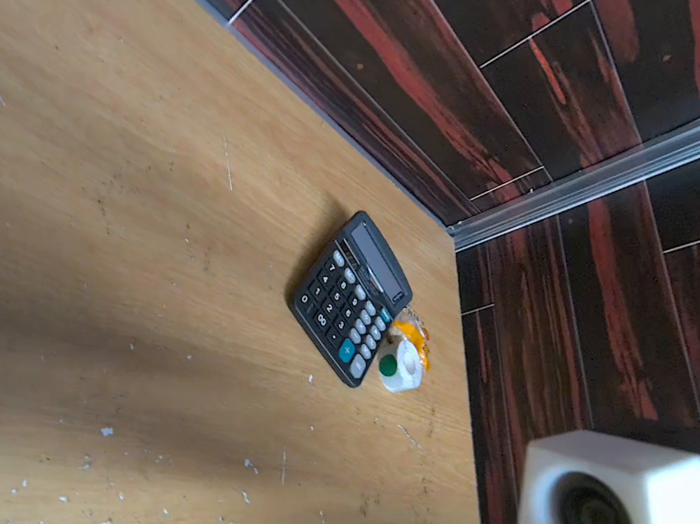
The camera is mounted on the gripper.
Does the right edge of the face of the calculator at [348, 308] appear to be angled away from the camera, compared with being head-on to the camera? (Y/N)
Y

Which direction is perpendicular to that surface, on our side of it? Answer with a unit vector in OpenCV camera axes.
(0.73, -0.24, -0.64)

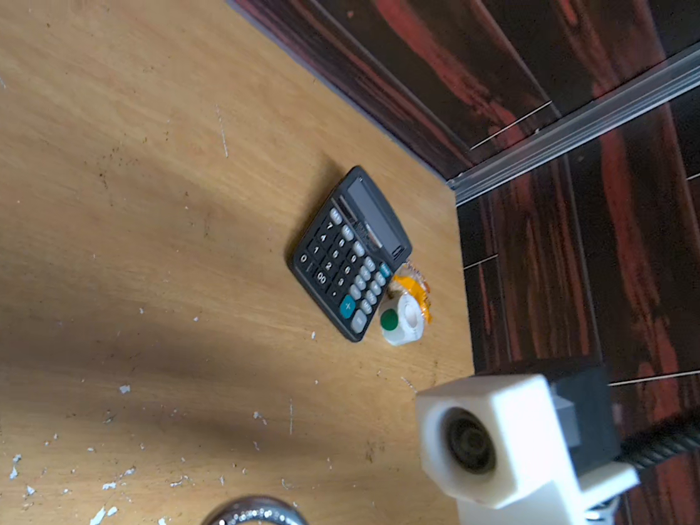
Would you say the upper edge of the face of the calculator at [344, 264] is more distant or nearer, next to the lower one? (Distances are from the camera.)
More distant

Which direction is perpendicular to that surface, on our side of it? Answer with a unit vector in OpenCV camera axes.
(0.71, -0.26, -0.66)

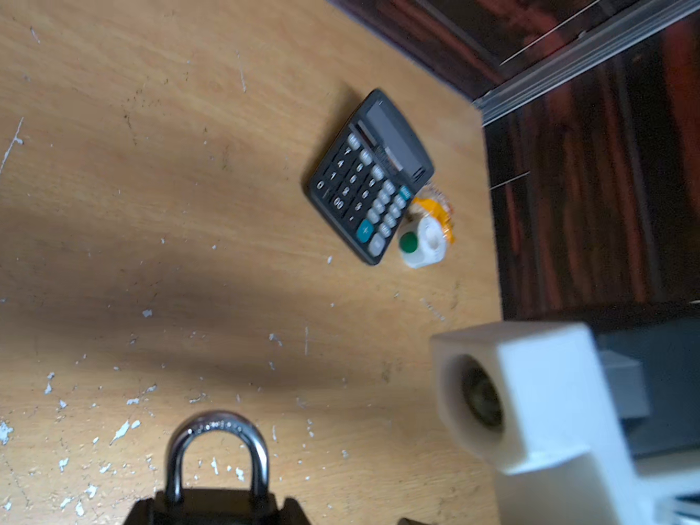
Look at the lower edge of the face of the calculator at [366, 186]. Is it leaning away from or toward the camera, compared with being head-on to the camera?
Toward the camera

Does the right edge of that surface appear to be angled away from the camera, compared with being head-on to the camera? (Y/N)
Y

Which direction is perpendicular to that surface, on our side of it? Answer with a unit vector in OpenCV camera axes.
(0.68, -0.13, -0.72)

